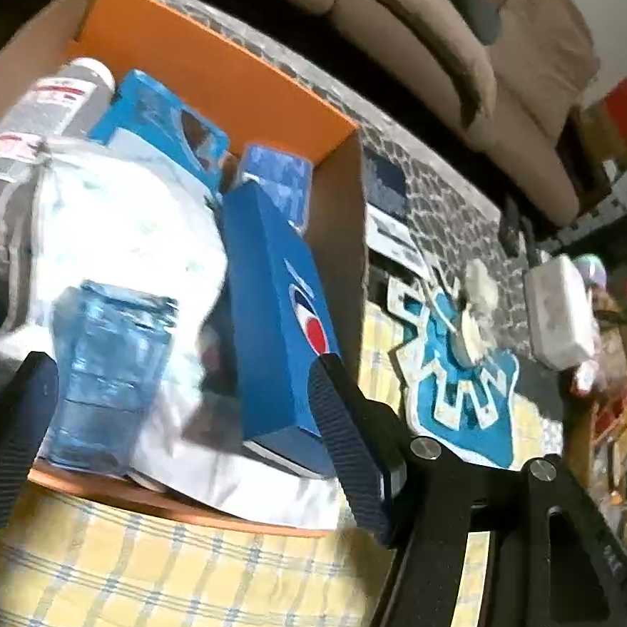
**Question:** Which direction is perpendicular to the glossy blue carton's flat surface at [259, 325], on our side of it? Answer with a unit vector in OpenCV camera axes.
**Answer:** (-0.36, -0.51, -0.78)

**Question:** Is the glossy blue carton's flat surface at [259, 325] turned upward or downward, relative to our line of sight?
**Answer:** up

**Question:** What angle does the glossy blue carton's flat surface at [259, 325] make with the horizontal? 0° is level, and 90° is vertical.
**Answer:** 63°

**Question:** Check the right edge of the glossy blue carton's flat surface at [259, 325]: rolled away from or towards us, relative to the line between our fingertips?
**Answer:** towards

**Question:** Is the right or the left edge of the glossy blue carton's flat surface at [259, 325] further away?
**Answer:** left

